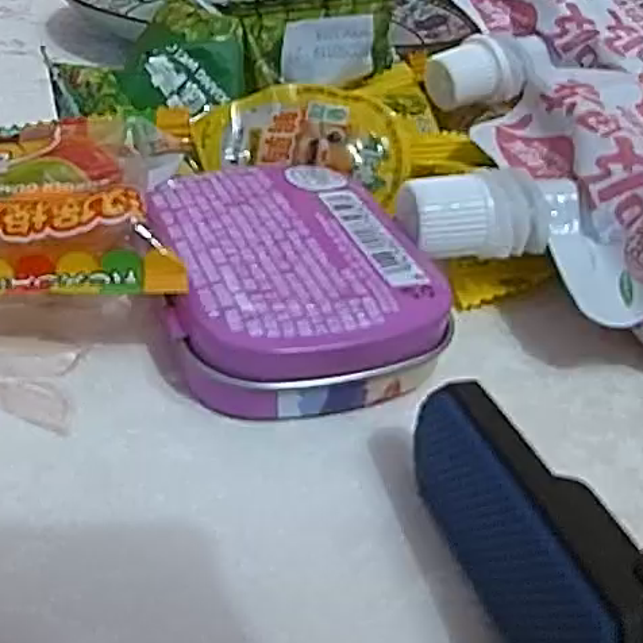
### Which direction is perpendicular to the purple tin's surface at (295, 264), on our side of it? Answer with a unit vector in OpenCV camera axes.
x=0.13, y=-0.78, z=-0.62

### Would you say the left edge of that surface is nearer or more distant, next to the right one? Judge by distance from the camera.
nearer

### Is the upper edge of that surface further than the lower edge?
yep

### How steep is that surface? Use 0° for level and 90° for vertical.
5°

